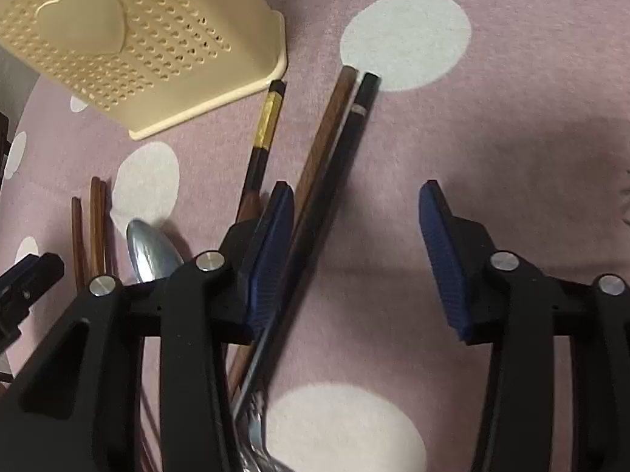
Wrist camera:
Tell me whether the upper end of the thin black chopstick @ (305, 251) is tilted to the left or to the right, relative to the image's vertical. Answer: Right
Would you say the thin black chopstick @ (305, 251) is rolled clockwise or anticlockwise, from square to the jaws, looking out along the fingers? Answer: Clockwise
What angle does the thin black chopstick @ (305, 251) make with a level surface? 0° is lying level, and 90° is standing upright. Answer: 0°
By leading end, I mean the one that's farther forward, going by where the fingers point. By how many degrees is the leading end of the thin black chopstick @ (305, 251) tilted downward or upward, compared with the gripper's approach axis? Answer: 50° up
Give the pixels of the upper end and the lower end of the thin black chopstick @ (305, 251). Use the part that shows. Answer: (373, 74) and (238, 423)
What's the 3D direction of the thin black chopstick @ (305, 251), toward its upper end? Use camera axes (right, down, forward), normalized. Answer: (0.36, -0.93, 0.03)
